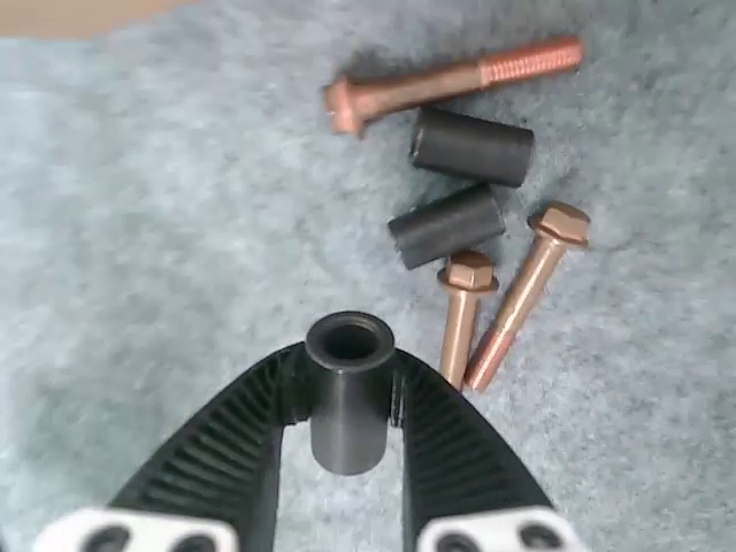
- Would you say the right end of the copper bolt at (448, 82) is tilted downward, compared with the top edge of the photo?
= no
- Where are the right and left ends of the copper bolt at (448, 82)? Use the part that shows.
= (581, 49) and (327, 111)
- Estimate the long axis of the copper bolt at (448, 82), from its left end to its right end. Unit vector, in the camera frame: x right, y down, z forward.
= (0.97, -0.23, -0.04)
